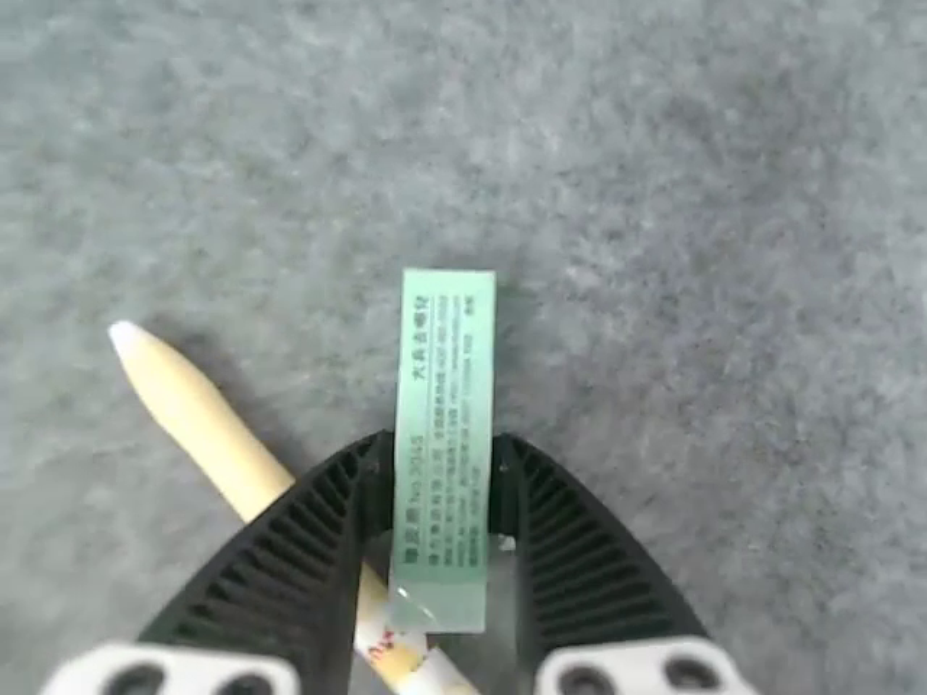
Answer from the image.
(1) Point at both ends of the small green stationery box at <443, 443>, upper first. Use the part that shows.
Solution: <443, 269> and <443, 632>
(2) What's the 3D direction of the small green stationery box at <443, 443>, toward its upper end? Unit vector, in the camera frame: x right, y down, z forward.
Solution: x=0.00, y=-1.00, z=0.07
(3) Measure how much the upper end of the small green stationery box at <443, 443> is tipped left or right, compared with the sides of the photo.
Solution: 0°.
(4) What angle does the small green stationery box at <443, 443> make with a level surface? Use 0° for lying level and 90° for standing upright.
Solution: 2°.
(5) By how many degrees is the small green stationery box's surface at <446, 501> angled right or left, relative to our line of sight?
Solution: Right by 1°.
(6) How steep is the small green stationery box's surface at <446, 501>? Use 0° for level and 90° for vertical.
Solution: 5°.
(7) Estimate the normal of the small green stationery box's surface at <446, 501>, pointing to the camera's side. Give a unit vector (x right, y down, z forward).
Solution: x=0.04, y=-0.10, z=-0.99
